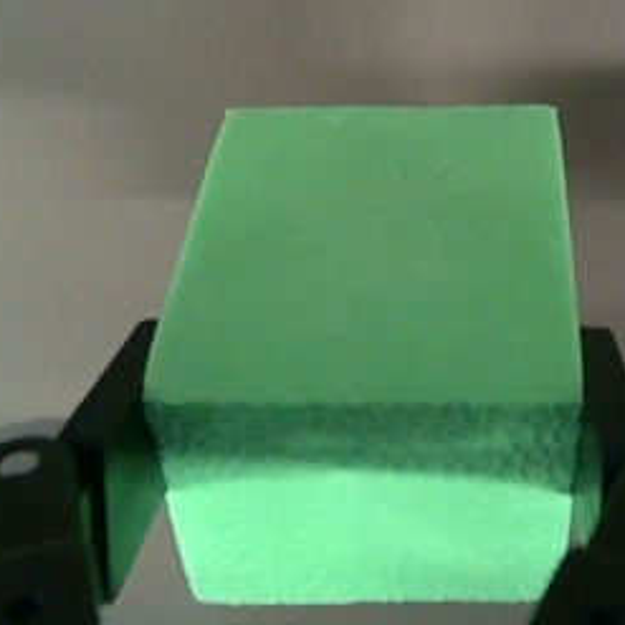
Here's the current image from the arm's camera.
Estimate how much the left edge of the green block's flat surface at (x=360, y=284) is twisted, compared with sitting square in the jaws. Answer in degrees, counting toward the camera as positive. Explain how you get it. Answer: Normal (right, down, forward): (-0.11, -0.60, -0.79)
Line between the fingertips: (0.99, 0.00, -0.13)
Result: 0
